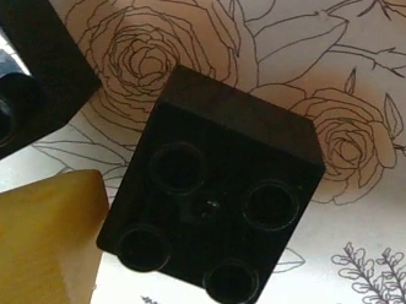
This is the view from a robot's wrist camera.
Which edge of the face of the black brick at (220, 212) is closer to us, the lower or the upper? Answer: upper
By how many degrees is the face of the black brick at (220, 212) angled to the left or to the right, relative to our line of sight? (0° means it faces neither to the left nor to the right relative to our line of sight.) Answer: 5 degrees left
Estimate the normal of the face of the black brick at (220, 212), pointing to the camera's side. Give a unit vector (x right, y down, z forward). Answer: x=-0.11, y=0.42, z=-0.90
